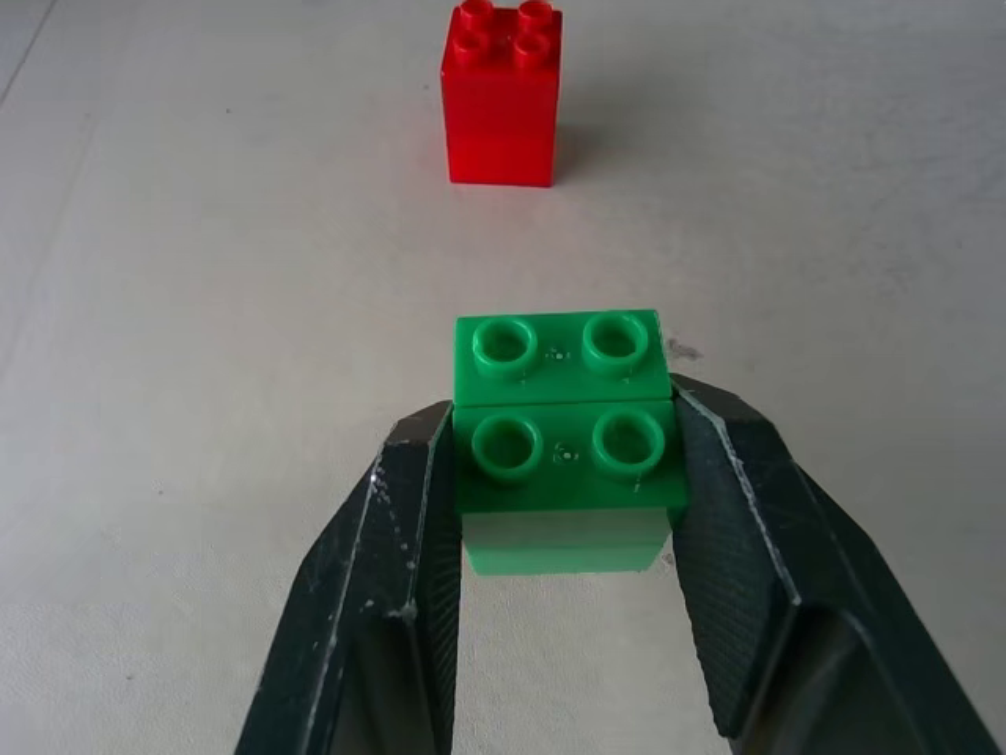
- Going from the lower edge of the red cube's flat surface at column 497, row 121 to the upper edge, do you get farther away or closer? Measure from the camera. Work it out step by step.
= Normal (right, down, forward): [-0.06, 0.80, -0.60]
Result: Closer.
